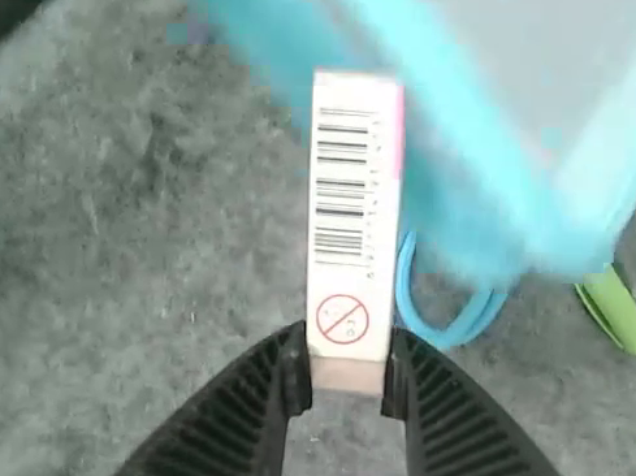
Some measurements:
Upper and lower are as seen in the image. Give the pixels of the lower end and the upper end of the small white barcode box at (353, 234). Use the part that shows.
(348, 393) and (357, 72)
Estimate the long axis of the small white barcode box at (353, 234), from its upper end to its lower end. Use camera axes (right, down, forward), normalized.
[-0.02, 0.98, 0.19]
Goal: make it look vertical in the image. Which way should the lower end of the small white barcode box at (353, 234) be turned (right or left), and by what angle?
turn it 2° right
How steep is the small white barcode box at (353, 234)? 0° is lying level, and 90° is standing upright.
4°
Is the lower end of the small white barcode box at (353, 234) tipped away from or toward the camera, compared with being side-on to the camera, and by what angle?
12° away from the camera
